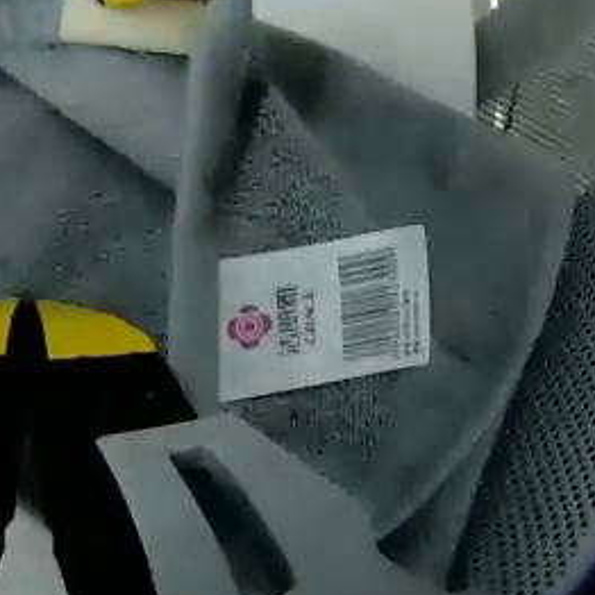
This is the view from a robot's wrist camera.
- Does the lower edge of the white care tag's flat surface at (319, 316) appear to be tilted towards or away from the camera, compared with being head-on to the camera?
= towards the camera
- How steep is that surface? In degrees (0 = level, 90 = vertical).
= 8 degrees
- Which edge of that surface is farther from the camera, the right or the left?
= the right edge
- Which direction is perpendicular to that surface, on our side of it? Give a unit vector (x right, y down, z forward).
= [0.29, -0.21, -0.93]
